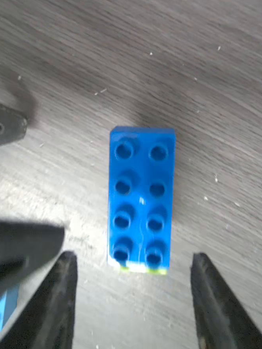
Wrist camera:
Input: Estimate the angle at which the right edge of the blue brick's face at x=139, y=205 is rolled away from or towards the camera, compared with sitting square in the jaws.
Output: towards the camera by 3 deg
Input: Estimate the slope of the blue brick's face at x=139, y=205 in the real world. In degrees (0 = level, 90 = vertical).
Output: 3 deg
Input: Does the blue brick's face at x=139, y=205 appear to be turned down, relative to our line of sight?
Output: yes
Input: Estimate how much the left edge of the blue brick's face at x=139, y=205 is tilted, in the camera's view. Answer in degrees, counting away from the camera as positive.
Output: 5
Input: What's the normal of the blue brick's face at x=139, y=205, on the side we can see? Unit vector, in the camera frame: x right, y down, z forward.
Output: [-0.11, 0.27, -0.96]
